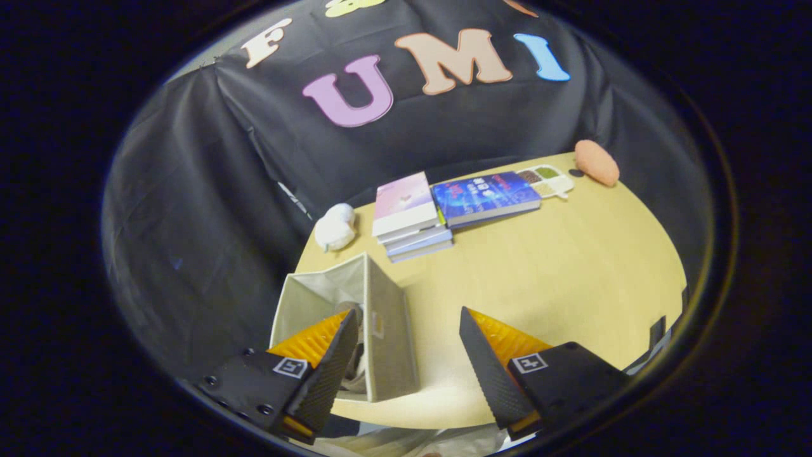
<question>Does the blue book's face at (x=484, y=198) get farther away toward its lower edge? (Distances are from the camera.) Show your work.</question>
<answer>Normal (right, down, forward): [-0.27, -0.70, -0.66]
Result: nope</answer>
